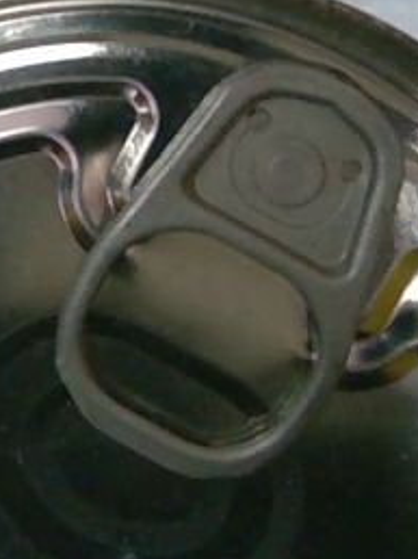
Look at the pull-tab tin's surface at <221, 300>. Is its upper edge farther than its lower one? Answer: no
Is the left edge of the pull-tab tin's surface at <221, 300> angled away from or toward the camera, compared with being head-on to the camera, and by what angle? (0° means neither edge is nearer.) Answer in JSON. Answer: {"direction": "toward", "degrees": 1}
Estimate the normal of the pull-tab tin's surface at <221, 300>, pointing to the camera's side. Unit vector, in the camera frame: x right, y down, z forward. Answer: (0.00, 0.23, -0.97)
